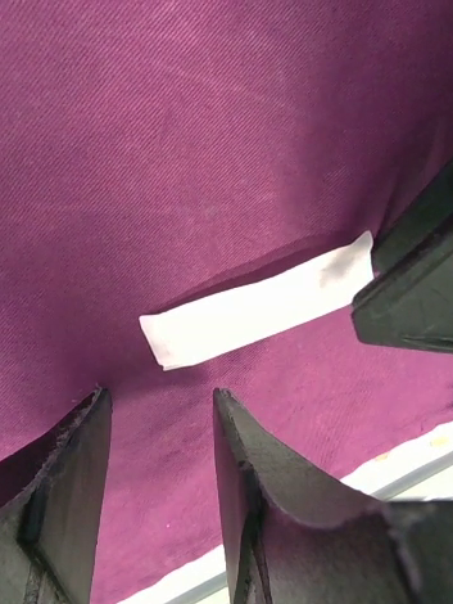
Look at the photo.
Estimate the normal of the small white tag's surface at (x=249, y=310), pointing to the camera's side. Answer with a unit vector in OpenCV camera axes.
(0.35, 0.52, -0.78)
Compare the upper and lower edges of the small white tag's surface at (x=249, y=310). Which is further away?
Lower.
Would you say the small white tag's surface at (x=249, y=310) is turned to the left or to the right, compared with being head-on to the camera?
Right.
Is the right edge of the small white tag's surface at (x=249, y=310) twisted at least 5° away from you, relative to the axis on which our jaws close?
Yep.
